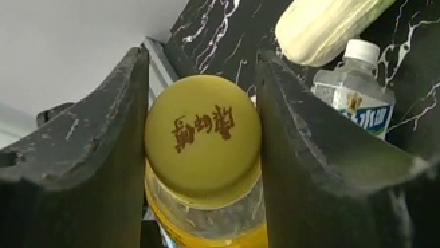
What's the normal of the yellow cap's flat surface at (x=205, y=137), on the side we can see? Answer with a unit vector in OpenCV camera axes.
(0.03, -0.19, -0.98)
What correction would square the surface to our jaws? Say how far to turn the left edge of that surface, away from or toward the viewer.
Turn it 2° away from the viewer
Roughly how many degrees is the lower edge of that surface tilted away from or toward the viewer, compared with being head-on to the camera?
10° toward
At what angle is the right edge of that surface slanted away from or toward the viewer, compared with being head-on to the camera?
1° away
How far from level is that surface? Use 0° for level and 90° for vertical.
50°
